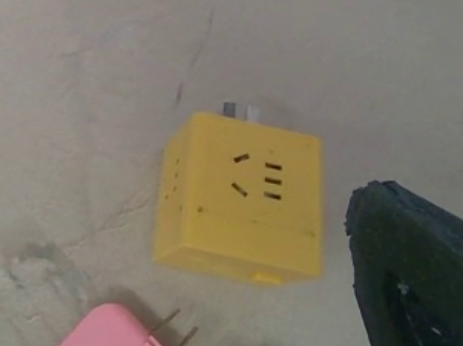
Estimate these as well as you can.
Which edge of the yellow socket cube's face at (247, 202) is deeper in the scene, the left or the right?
Right
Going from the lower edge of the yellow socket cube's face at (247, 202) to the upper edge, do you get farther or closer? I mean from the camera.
Farther
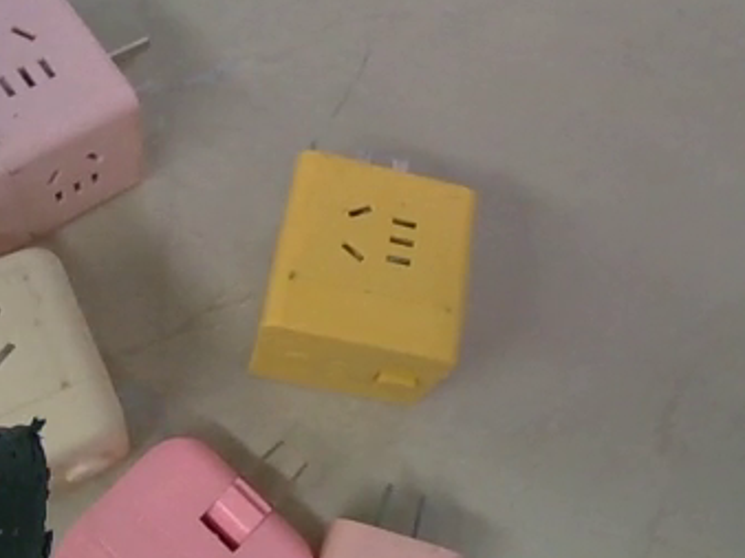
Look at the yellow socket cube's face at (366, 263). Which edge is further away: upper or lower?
Upper
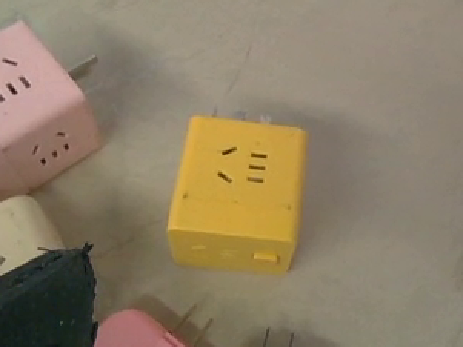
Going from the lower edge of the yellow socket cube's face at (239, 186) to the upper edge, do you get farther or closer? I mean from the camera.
Farther
